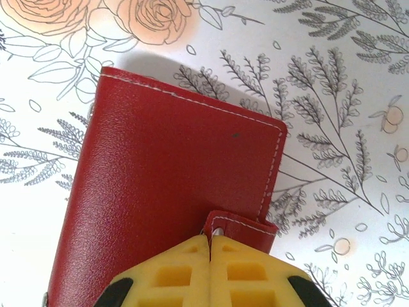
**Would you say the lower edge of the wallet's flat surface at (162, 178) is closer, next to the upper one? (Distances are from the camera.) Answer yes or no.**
no

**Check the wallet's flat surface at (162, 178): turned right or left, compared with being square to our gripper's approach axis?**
right

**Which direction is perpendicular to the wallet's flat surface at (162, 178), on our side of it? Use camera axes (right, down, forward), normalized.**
(0.14, 0.08, -0.99)

